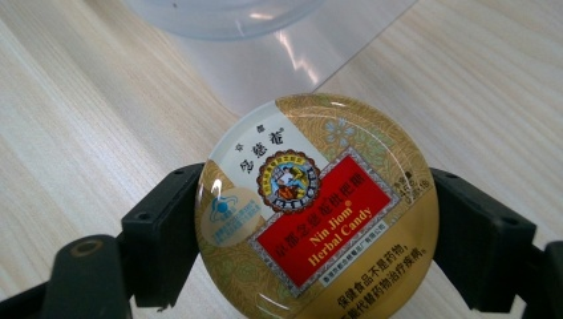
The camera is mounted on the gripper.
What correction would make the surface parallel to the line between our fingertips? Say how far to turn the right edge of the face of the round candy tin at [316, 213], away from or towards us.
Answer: Turn it 2 deg away from us
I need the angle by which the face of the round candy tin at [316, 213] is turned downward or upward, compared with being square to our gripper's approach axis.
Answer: 24 deg up
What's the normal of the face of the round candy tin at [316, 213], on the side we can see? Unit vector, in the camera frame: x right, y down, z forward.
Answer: [-0.03, -0.11, -0.99]
